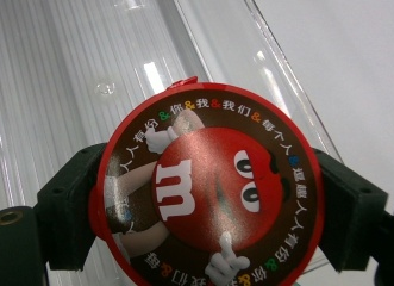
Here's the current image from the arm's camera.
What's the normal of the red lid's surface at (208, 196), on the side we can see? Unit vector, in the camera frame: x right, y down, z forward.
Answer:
[0.09, -0.12, -0.99]
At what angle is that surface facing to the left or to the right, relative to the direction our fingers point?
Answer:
0°
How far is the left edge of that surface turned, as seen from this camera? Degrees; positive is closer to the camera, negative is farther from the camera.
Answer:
8
